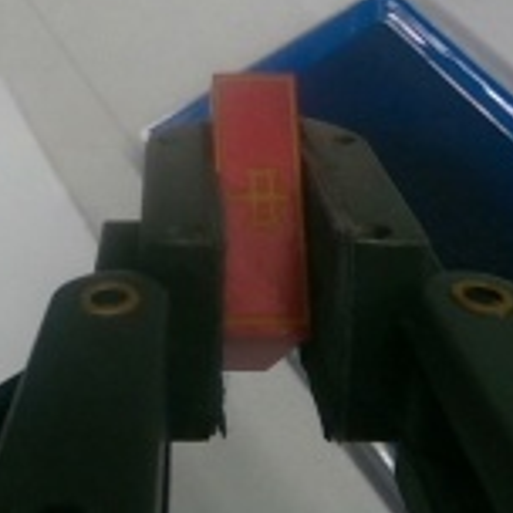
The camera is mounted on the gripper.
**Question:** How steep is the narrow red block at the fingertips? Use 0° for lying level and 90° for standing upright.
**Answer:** 3 degrees

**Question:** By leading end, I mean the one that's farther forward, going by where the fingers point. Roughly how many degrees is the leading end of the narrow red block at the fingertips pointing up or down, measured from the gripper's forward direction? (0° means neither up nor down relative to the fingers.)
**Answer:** up by 45 degrees

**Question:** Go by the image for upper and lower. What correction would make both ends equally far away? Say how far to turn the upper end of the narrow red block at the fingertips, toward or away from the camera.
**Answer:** turn it toward the camera by 22 degrees

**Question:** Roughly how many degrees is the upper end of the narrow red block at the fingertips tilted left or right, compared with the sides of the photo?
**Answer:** left by 4 degrees

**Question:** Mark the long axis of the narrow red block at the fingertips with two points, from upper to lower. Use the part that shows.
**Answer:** column 250, row 73 and column 270, row 369

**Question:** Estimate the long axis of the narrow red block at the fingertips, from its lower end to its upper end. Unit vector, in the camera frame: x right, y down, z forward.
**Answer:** (-0.05, -0.95, 0.31)

